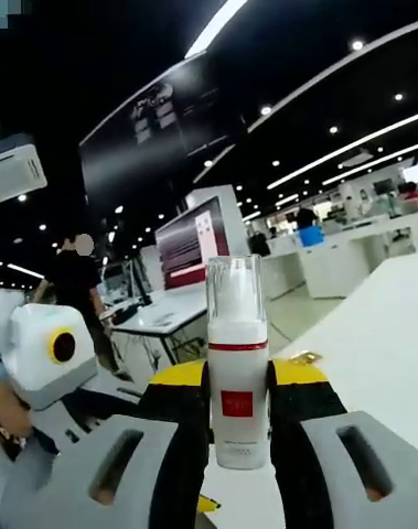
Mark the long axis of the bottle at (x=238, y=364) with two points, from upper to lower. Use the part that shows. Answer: (x=234, y=257) and (x=242, y=469)
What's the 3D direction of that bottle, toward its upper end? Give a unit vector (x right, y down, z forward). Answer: x=-0.03, y=-1.00, z=0.04
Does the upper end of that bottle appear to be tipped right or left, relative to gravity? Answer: Right.
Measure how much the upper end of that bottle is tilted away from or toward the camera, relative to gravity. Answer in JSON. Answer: {"direction": "away", "degrees": 2}
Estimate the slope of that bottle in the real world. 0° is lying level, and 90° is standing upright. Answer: 73 deg.
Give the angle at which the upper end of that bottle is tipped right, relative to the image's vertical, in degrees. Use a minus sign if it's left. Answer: -2
